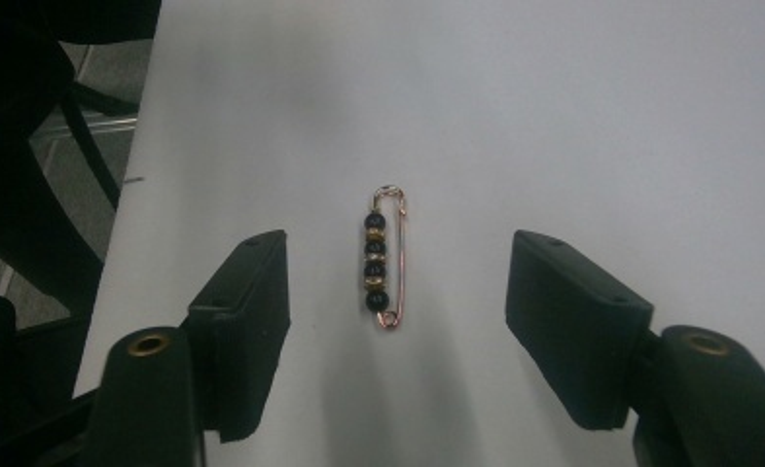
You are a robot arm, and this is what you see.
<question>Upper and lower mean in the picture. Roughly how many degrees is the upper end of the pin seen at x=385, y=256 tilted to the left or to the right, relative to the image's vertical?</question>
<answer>Right by 2°.</answer>
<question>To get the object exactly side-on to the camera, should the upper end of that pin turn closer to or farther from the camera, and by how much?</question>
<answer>Turn it closer to the camera by 30°.</answer>
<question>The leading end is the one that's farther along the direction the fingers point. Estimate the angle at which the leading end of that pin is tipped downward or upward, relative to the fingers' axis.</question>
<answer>Up by 40°.</answer>
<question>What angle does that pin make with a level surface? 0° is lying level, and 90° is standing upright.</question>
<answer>1°.</answer>
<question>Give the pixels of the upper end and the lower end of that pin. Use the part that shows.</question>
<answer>x=387, y=185 and x=383, y=327</answer>
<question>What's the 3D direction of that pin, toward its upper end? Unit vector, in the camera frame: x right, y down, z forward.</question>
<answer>(0.03, -0.84, 0.54)</answer>
